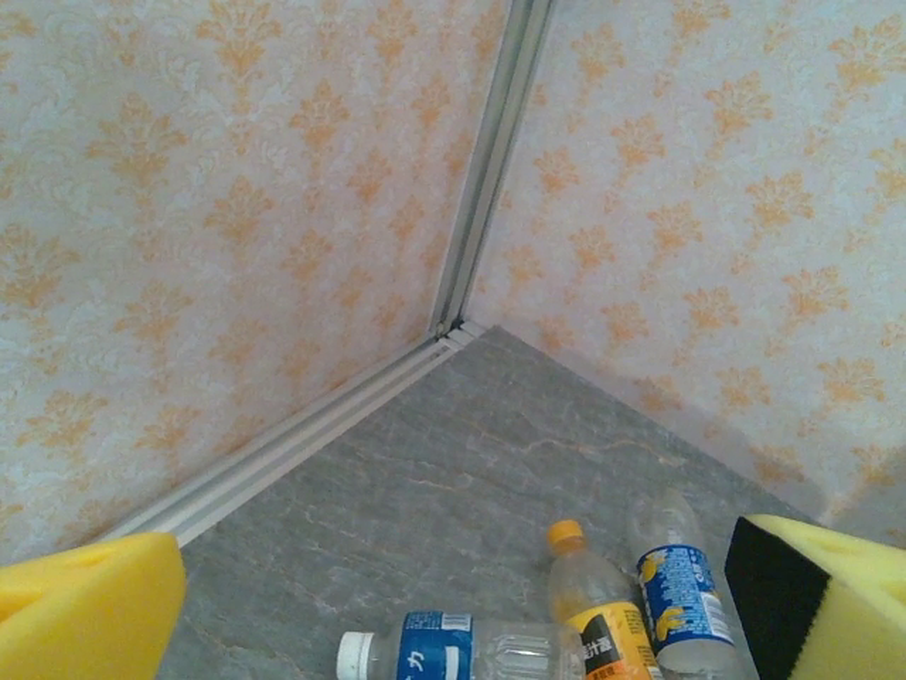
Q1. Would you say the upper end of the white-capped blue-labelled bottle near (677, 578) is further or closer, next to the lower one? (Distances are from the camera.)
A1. further

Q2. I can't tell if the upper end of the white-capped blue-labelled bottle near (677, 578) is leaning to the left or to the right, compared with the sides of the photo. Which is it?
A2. left

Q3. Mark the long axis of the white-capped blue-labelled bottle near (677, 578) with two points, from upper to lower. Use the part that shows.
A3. (658, 491) and (699, 677)

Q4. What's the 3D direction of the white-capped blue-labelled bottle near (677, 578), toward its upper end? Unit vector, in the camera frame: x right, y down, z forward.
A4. (0.12, -0.58, 0.81)

